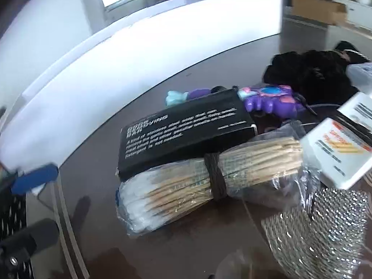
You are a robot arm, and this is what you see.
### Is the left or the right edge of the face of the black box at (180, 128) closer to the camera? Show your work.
Normal (right, down, forward): [-0.30, -0.71, -0.64]
Result: the right edge

